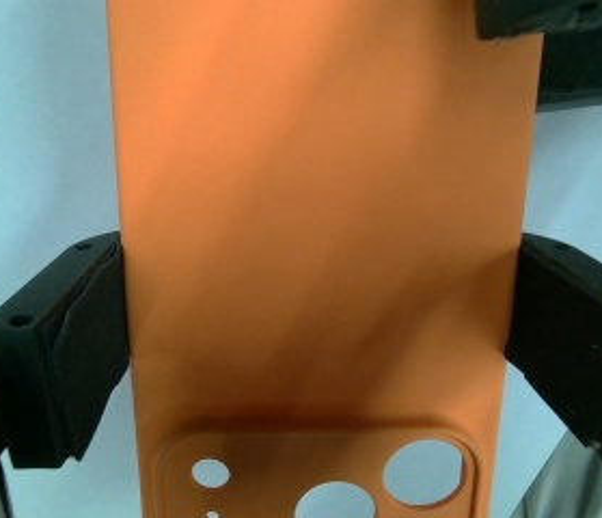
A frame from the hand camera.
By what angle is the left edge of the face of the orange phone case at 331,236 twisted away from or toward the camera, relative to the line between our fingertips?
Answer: Toward the camera by 1°.
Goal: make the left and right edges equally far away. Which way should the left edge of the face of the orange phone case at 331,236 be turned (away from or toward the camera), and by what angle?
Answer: Turn it away from the camera by 7°.
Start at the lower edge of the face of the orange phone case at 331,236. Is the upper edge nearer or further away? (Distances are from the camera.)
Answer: Nearer.
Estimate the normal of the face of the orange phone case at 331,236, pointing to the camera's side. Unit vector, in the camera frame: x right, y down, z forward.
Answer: (0.05, 0.21, -0.98)
